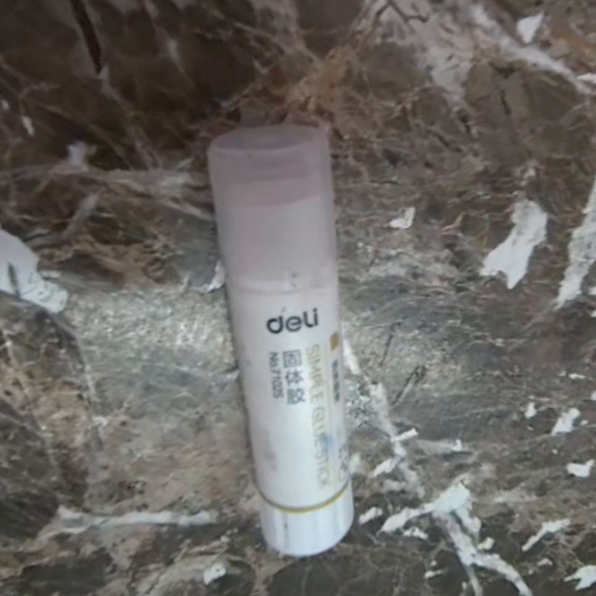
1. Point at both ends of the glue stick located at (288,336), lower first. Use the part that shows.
(313,554) and (263,126)
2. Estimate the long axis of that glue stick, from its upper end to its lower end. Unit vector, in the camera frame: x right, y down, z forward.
(0.10, 0.90, 0.43)
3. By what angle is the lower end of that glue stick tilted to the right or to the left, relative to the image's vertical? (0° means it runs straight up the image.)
Right by 7°.
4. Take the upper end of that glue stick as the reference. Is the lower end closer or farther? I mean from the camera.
Farther.
